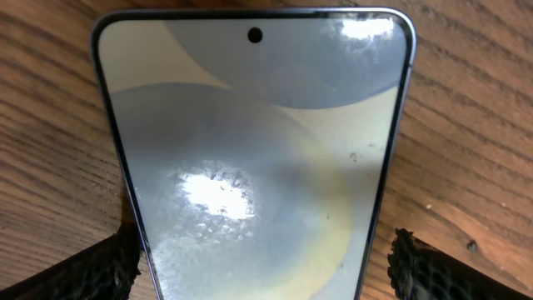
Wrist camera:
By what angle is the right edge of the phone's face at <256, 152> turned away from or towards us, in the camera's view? 1 degree away from us
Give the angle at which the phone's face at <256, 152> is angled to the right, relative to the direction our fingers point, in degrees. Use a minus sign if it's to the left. 4
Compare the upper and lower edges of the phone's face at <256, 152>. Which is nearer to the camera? the upper edge
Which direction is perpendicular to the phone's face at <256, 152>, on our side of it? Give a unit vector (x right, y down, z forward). x=0.06, y=0.43, z=-0.90
